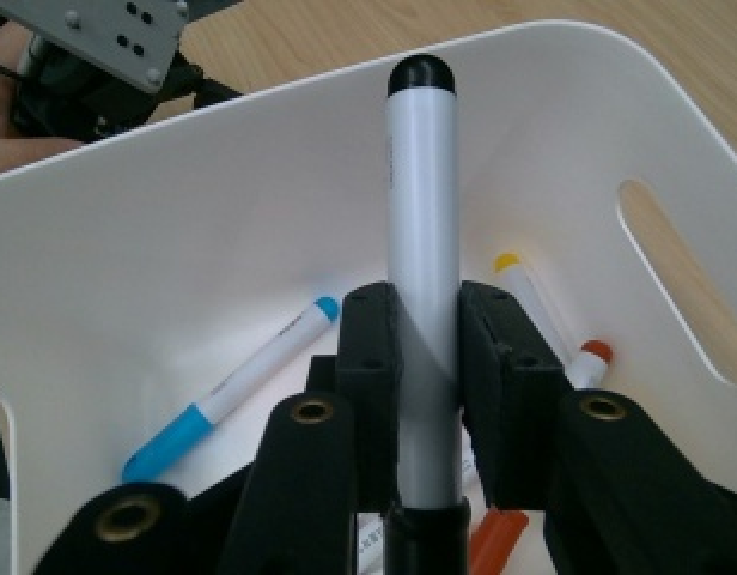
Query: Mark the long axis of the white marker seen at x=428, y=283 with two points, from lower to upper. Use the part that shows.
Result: x=433, y=509 and x=422, y=55
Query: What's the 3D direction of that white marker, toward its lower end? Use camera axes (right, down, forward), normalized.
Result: [0.02, 1.00, -0.02]
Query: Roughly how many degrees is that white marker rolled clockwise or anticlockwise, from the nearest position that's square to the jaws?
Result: anticlockwise by 2°
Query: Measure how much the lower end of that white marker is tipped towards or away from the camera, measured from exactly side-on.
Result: towards by 2°
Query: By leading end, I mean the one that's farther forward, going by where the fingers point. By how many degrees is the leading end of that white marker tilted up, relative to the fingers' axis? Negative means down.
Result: 72
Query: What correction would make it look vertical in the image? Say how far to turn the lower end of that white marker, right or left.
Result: turn it left by 1°
